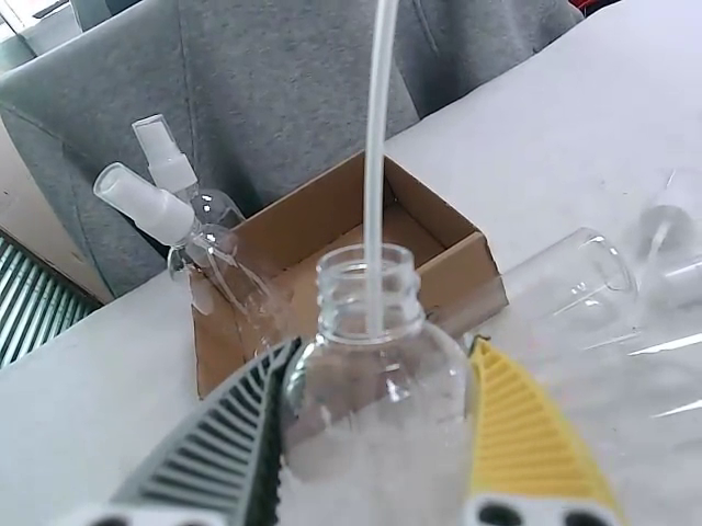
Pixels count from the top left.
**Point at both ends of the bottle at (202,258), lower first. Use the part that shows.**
(282,343) and (113,163)

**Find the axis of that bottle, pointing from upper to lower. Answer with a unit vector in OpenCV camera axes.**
x=0.37, y=0.62, z=0.70

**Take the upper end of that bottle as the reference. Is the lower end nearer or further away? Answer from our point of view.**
further away

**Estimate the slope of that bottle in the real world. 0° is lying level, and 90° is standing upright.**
82°

